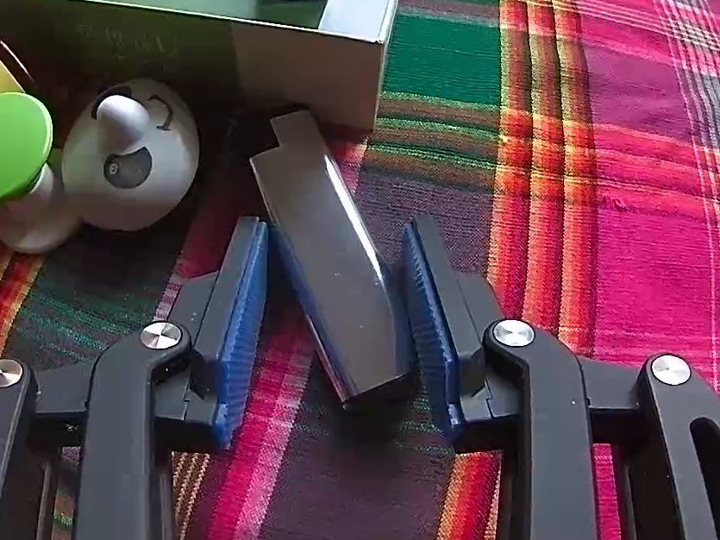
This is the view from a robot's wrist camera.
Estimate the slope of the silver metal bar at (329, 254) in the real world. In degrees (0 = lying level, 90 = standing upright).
0 degrees
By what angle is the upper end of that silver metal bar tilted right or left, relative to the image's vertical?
left by 20 degrees
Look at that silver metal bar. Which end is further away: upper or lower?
upper
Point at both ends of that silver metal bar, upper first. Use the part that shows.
(280, 115) and (381, 391)
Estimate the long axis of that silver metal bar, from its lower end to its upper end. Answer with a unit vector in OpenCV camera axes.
(-0.34, -0.89, 0.31)
